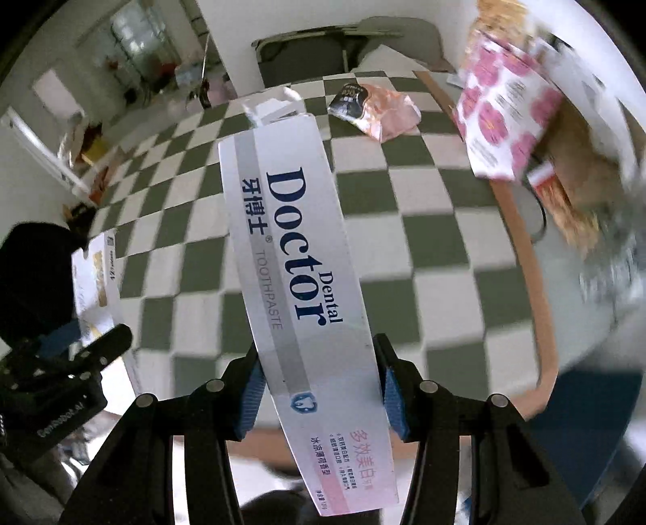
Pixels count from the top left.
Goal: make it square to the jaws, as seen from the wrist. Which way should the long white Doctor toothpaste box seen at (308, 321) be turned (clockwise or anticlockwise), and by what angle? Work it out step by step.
Ends: upper (263, 122); lower (364, 514)
Axis, lower to upper (right, down, forward): [-0.23, -0.97, 0.00]
Fingers: [-0.01, -0.20, 0.98]
Result: turn it 14 degrees clockwise
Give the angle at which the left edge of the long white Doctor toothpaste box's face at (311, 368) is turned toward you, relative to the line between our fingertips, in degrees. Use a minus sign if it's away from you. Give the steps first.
Normal (right, down, forward): [0.00, -0.02, -1.00]
Line between the fingertips: [1.00, 0.00, 0.01]
Result: -1
